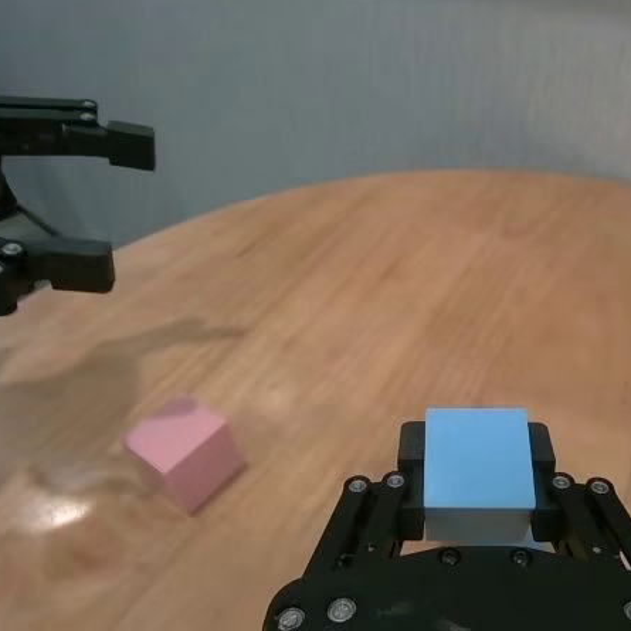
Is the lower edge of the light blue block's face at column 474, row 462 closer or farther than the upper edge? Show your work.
Normal (right, down, forward): (-0.18, -0.65, -0.74)
Result: Closer
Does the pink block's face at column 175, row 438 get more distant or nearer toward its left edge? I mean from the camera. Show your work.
Normal (right, down, forward): (-0.15, -0.77, -0.62)
Result: More distant
